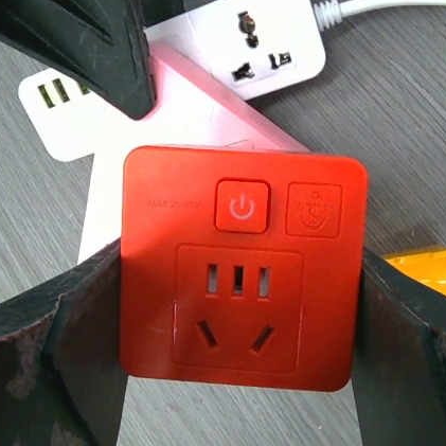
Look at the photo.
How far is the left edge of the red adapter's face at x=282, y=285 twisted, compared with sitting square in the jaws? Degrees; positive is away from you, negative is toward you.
2
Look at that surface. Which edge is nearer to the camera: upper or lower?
The upper edge
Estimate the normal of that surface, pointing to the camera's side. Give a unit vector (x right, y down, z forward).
(-0.10, 0.12, -0.99)
